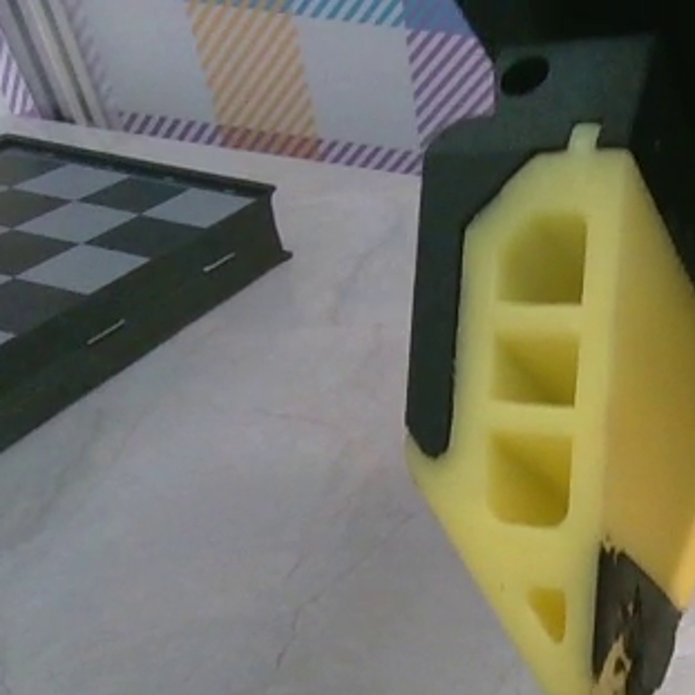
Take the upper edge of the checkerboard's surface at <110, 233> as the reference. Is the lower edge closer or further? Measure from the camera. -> closer
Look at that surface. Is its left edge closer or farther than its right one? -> farther
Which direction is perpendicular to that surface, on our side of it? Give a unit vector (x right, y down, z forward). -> x=-0.14, y=-0.86, z=-0.50
